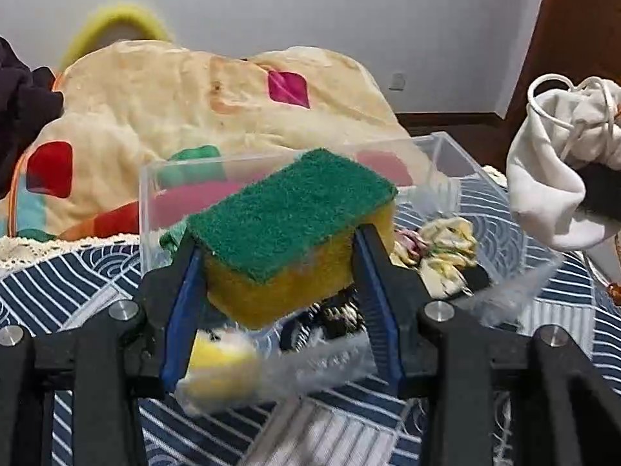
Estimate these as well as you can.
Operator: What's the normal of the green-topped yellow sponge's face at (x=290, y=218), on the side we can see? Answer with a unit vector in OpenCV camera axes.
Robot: [0.06, -0.67, -0.74]
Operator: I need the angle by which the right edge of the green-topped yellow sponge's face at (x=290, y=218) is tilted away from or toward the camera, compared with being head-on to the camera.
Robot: away from the camera by 2 degrees
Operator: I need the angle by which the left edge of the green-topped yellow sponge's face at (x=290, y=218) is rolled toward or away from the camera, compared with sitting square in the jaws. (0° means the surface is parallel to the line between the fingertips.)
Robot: 0 degrees
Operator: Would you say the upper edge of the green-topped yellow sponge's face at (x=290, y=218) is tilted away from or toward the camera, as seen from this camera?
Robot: away from the camera
